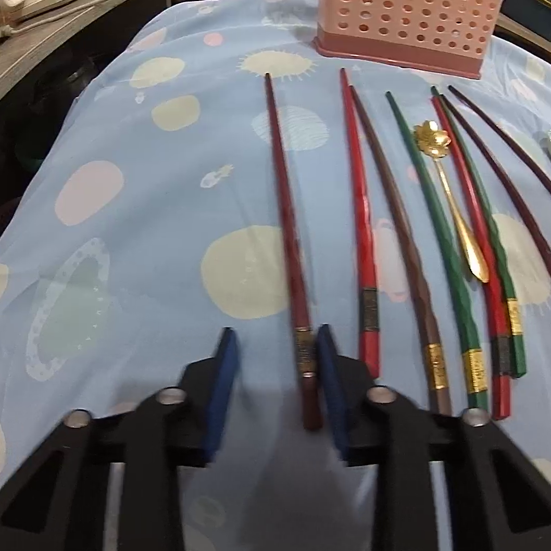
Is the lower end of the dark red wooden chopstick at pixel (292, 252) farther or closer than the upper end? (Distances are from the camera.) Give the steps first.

Ends: lower (313, 432); upper (267, 73)
Axis, upper to lower (right, down, forward): x=0.08, y=0.89, z=-0.44
Result: closer

